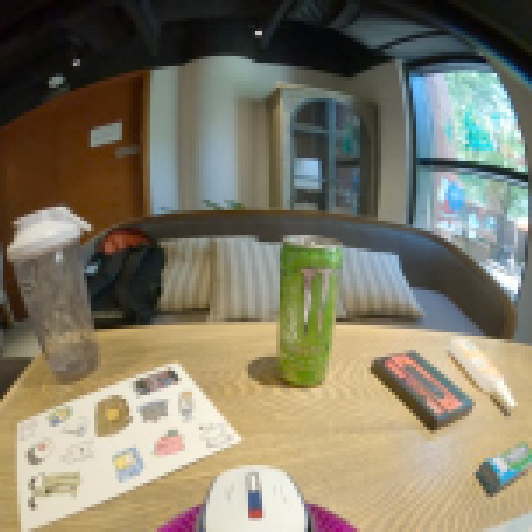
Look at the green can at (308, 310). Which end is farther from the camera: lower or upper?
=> The lower end.
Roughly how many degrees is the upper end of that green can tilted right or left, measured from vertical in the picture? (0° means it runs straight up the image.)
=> Right by 5°.
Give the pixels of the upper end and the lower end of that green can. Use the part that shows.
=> (313, 235) and (301, 384)
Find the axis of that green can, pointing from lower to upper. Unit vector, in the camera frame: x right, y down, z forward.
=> (0.02, -0.97, -0.23)
